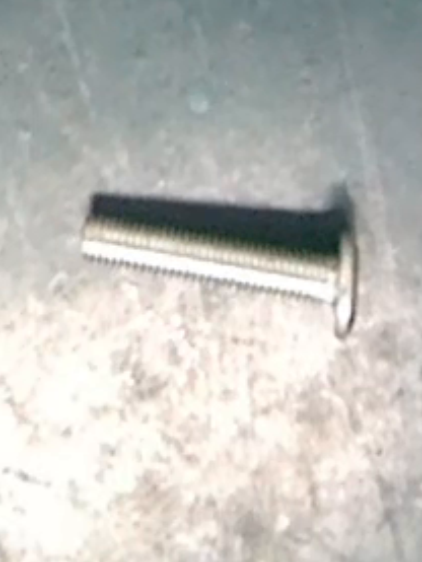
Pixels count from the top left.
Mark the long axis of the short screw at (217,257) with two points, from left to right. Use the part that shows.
(80,232) and (357,283)
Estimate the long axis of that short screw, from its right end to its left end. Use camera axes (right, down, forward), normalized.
x=-0.99, y=-0.14, z=-0.02
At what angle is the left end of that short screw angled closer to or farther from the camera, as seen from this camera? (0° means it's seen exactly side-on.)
1 deg closer.
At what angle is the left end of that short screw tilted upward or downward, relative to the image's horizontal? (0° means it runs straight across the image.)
10 deg up.
